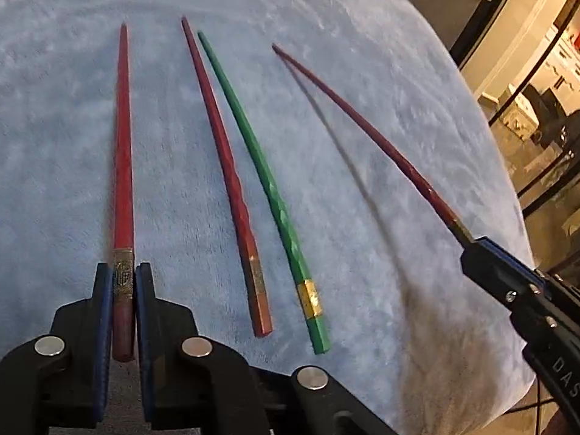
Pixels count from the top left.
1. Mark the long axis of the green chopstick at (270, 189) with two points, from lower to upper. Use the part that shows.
(324, 353) and (198, 31)
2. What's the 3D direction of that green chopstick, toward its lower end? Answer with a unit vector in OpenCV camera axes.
[0.35, 0.89, -0.30]
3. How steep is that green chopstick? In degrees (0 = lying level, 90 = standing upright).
1 degree.
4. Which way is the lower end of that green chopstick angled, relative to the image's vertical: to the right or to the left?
Right.
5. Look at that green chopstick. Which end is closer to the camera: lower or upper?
Lower.
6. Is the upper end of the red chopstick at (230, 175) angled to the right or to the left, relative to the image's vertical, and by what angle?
14 degrees left.
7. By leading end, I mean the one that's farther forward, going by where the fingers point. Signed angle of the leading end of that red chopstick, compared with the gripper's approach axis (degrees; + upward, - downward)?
42
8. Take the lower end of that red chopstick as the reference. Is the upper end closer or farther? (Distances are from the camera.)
Farther.
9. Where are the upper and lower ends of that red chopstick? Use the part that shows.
(182, 17) and (264, 336)
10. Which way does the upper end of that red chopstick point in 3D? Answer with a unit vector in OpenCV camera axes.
[-0.27, -0.89, 0.36]
